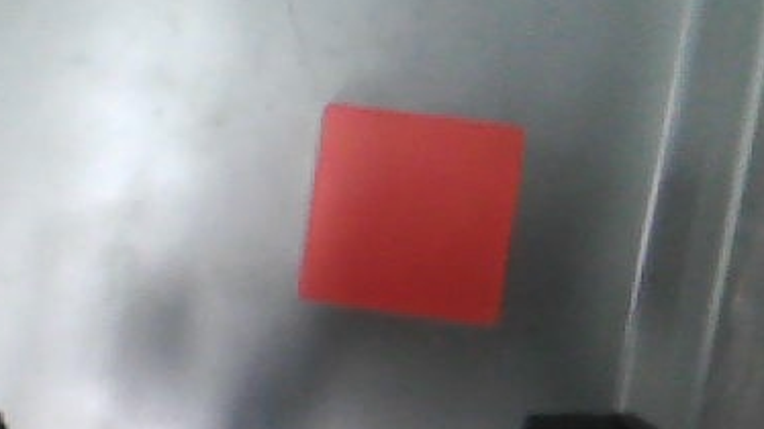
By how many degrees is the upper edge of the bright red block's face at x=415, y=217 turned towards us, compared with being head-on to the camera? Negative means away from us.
-1
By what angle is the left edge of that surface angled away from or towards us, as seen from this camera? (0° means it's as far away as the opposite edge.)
Towards by 6°.
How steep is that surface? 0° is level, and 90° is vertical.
4°.
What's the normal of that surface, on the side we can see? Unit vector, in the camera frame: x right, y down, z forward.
x=0.07, y=-0.03, z=-1.00
